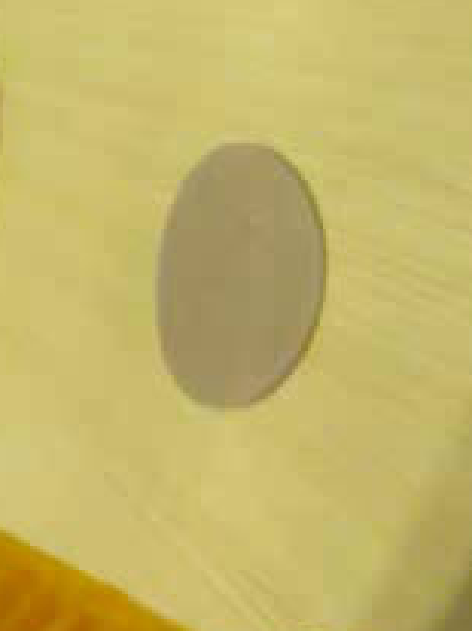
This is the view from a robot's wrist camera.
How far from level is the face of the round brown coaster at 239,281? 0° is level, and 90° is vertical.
0 deg.
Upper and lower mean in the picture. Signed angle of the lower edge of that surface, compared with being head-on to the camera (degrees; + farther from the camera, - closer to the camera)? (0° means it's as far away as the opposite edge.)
-6
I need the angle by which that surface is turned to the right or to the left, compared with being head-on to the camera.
56 deg to the left.
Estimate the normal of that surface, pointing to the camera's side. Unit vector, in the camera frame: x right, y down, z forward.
(-0.83, -0.05, -0.56)
